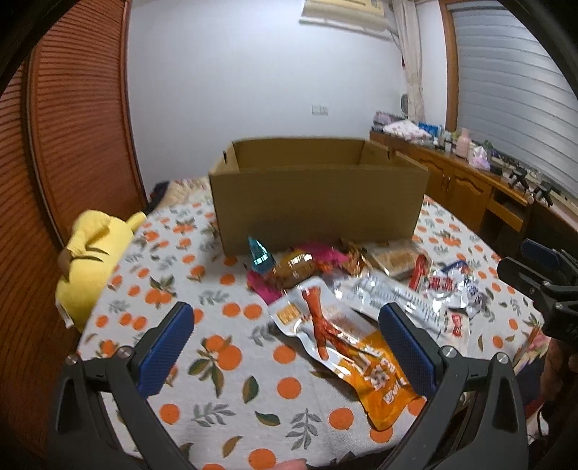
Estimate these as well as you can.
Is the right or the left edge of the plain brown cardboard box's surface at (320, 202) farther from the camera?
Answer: The right edge
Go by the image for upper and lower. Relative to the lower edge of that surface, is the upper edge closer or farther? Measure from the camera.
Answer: Closer
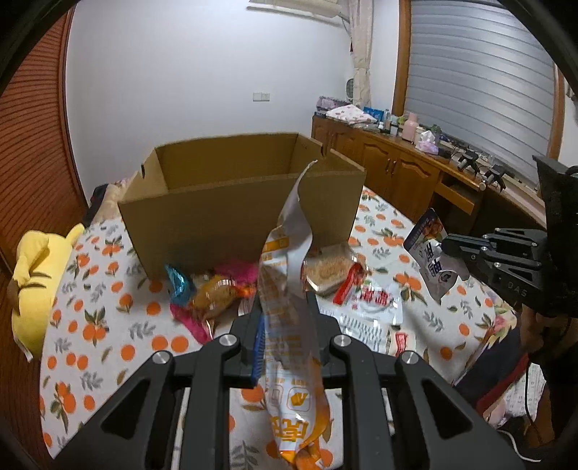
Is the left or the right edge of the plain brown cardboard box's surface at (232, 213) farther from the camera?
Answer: The right edge
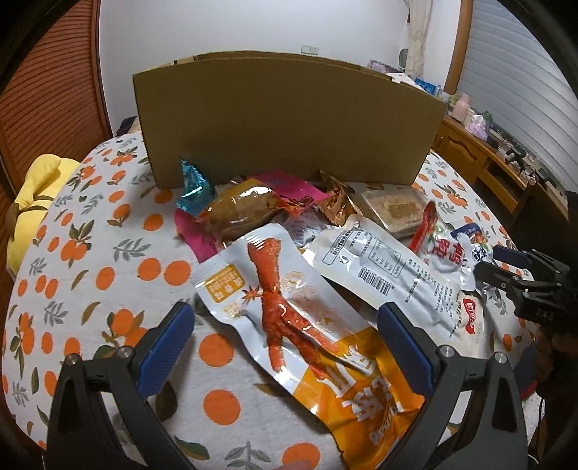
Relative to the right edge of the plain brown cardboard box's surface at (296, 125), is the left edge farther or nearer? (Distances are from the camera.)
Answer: Nearer
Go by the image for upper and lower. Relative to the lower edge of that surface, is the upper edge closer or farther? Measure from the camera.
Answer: Closer
